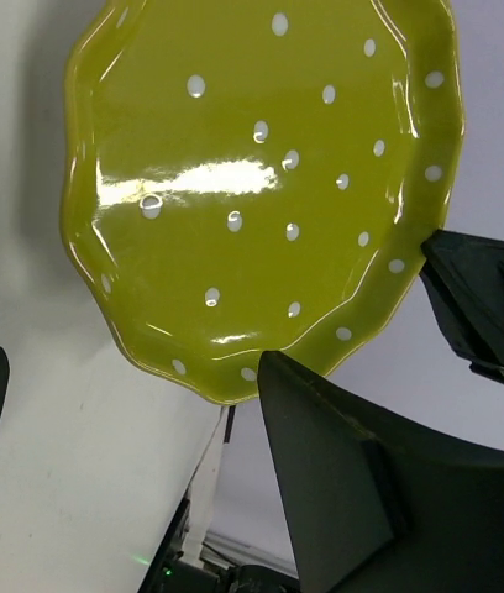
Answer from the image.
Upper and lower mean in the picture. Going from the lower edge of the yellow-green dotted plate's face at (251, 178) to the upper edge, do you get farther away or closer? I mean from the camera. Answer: Closer.
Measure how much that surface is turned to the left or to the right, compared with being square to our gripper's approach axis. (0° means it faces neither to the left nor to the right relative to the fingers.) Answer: Right by 34°.
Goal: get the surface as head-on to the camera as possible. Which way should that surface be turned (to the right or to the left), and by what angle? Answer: Turn it left by 41°.
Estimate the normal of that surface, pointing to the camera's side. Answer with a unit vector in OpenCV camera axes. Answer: [0.65, 0.30, -0.70]
